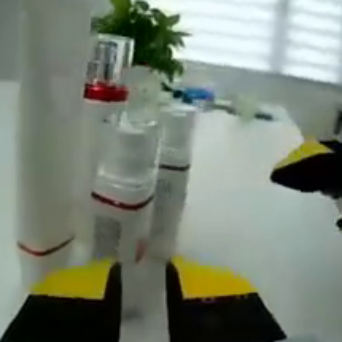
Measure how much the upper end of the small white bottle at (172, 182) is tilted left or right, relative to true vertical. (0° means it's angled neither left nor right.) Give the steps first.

Ends: upper (181, 104); lower (161, 259)
Axis, lower to upper (right, down, forward): x=0.11, y=-0.93, z=-0.35
Up: x=0.14, y=-0.94, z=-0.32
Result: 2 deg left

